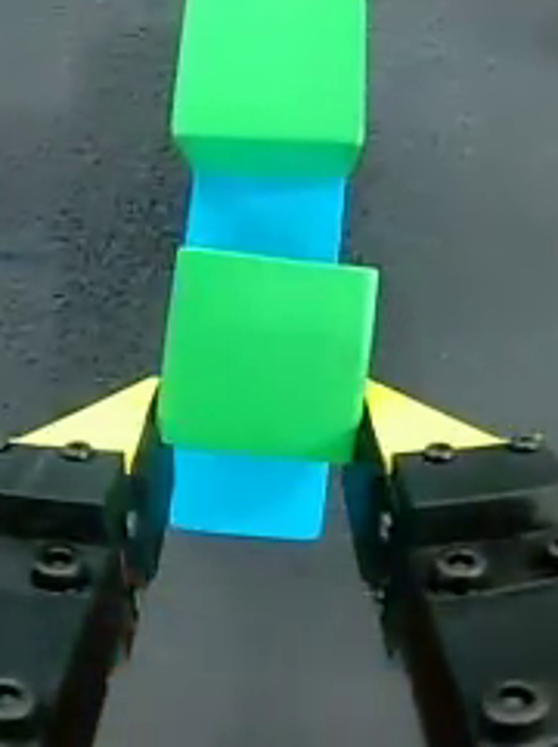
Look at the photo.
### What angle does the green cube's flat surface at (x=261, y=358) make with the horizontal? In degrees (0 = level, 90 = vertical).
7°

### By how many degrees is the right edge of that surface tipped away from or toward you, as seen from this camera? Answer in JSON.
{"direction": "none", "degrees": 0}

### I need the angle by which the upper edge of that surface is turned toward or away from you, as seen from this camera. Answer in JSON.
{"direction": "toward", "degrees": 11}

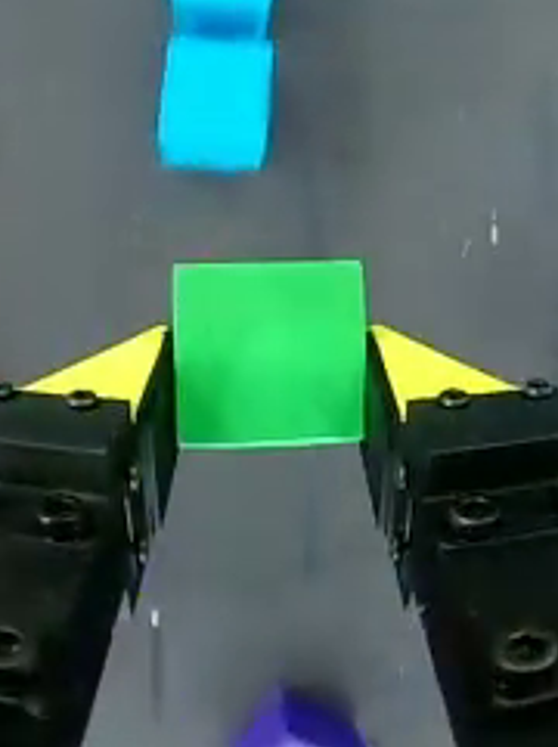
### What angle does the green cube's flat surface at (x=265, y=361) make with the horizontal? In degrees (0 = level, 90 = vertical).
6°

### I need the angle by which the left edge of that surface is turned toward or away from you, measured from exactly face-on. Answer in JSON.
{"direction": "none", "degrees": 0}

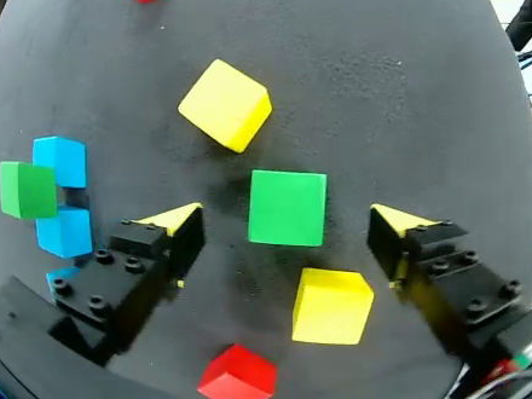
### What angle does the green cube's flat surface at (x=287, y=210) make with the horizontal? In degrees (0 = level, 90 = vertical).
0°

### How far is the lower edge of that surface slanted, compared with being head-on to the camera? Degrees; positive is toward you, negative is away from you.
-6

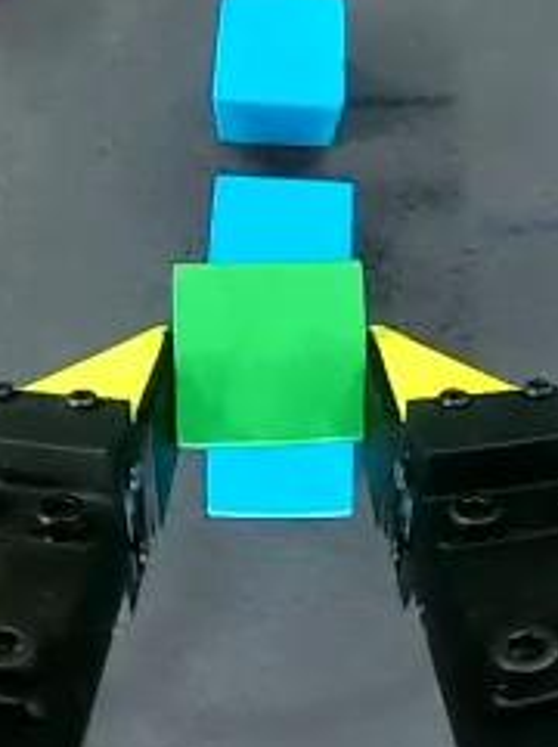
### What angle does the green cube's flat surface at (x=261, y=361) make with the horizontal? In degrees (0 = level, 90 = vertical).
1°

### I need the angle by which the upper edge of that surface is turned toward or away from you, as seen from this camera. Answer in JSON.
{"direction": "toward", "degrees": 1}

